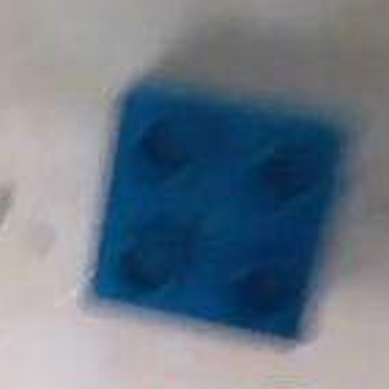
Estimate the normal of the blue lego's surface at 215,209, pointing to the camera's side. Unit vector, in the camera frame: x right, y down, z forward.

x=-0.14, y=0.09, z=-0.99

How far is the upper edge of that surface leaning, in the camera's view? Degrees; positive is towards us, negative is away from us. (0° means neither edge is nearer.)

6

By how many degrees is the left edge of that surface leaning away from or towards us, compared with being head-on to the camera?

7° away

